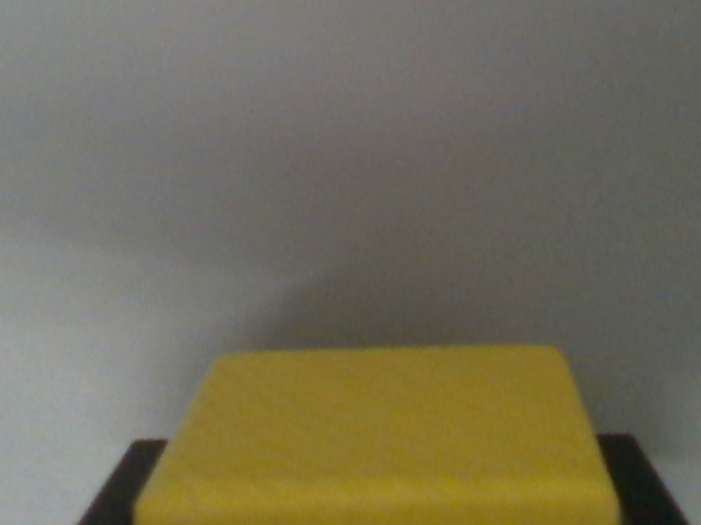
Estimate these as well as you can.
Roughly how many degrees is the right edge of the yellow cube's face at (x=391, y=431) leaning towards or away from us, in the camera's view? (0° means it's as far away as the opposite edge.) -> towards us by 4 degrees
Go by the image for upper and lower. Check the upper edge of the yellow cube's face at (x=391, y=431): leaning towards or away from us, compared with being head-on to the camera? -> away from us
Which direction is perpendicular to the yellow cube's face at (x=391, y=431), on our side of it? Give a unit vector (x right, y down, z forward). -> x=-0.05, y=-0.93, z=-0.36
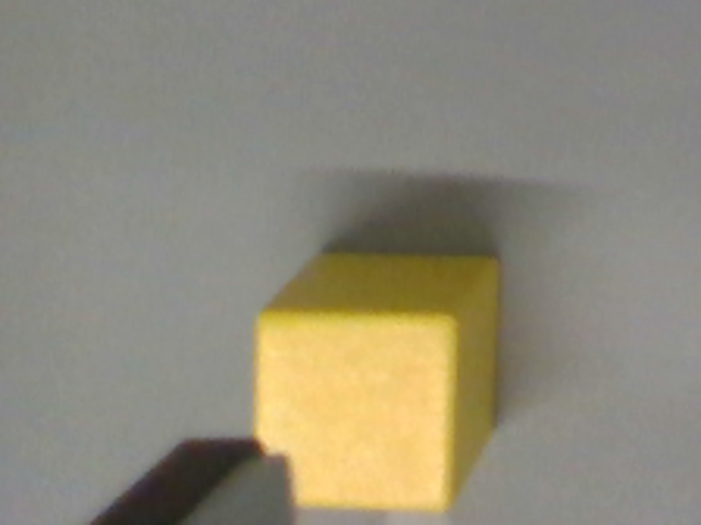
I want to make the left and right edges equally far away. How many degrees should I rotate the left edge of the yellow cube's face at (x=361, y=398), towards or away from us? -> turn it towards us by 13 degrees
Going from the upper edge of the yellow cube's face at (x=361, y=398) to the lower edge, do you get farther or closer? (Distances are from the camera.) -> farther
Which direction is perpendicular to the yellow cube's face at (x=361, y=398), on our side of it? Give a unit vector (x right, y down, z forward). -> x=-0.23, y=0.21, z=-0.95
